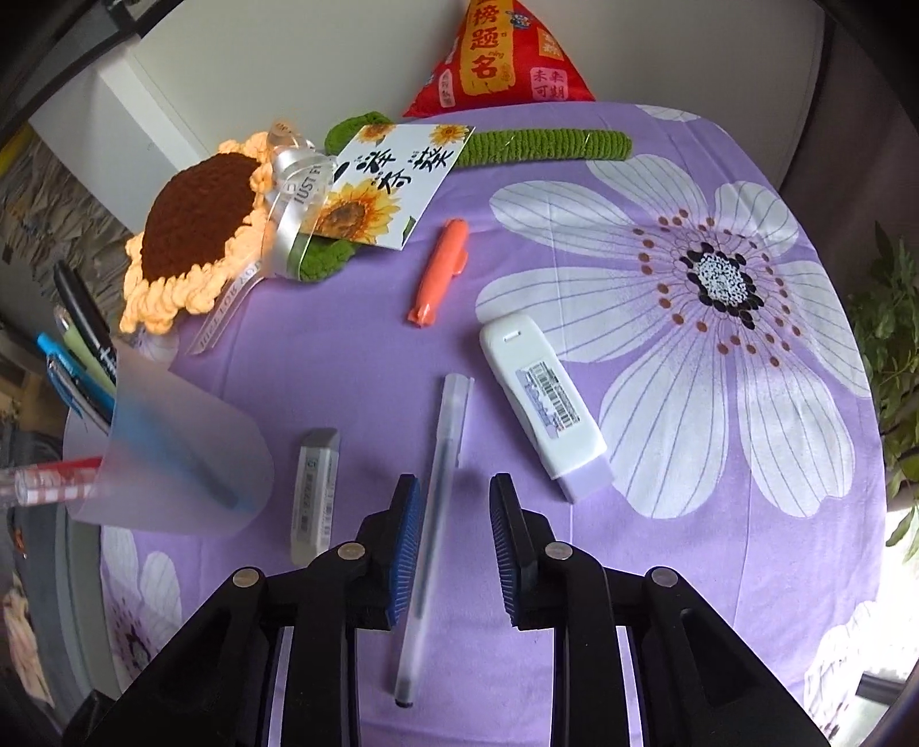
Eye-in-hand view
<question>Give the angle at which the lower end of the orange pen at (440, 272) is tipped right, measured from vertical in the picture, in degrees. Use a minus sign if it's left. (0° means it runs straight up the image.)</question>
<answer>-22</answer>
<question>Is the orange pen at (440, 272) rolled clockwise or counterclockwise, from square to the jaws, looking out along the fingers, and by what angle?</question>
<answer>clockwise by 20 degrees</answer>
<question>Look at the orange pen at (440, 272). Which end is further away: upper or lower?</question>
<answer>upper</answer>
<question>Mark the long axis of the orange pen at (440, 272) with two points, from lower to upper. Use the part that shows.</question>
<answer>(418, 326) and (462, 219)</answer>
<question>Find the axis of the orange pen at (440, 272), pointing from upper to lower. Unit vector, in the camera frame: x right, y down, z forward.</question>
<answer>(-0.30, 0.91, -0.29)</answer>
